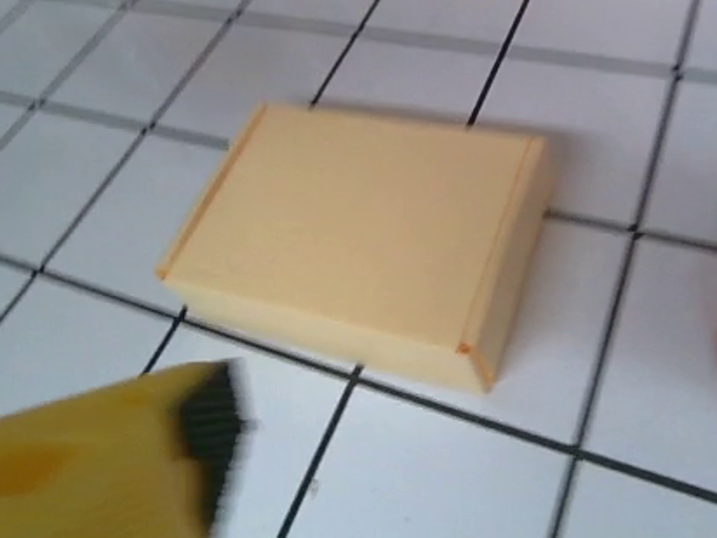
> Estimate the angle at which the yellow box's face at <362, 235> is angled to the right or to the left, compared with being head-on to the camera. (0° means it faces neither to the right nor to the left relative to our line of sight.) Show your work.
Normal (right, down, forward): [-0.33, -0.46, -0.83]
Result: Left by 22°.
